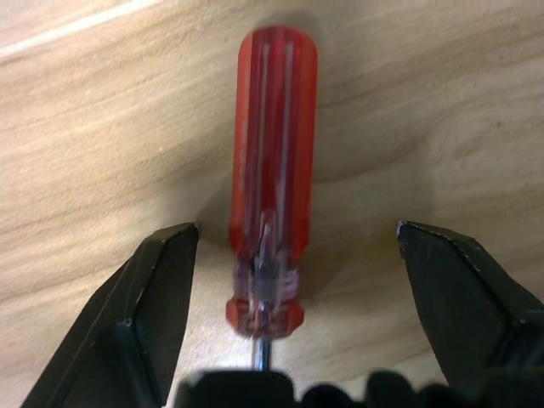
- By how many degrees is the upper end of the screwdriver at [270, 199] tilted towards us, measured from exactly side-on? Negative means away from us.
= 1
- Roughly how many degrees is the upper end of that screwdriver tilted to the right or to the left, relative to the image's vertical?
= To the right by 3 deg
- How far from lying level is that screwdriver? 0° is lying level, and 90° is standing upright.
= 1 deg
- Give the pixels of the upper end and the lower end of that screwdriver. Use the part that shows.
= [278, 26] and [262, 370]
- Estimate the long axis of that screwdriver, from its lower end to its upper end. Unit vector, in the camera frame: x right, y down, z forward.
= [0.05, -1.00, -0.02]
